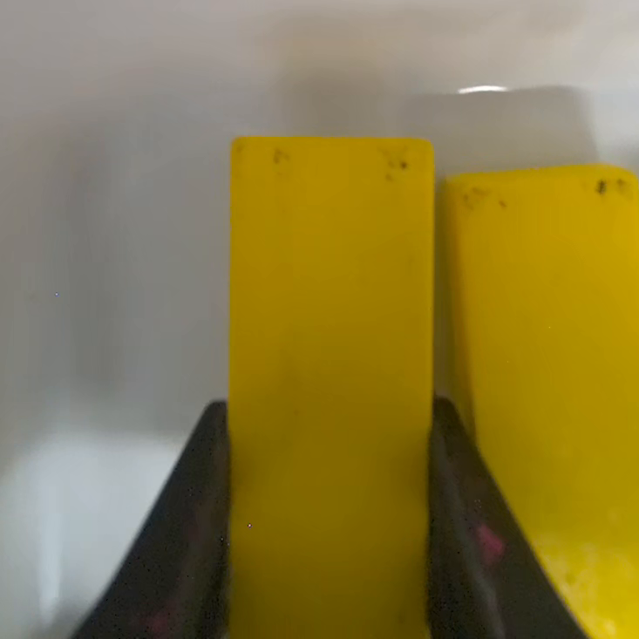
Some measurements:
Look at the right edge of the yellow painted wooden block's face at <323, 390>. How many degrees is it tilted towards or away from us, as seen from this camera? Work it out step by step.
Normal (right, down, forward): (0.00, 0.24, -0.97)
Result: Away by 1 deg.
